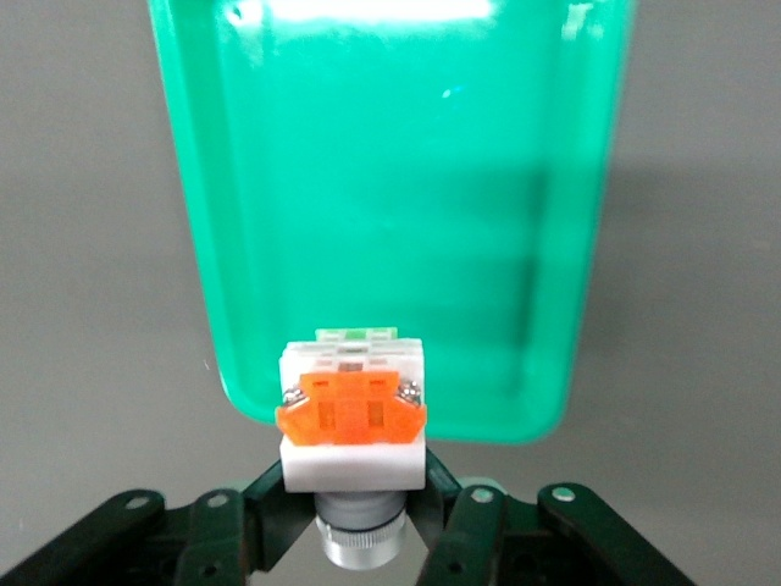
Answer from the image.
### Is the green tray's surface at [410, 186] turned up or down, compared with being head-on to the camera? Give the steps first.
Normal (right, down, forward): x=-0.14, y=0.40, z=-0.90
Result: down

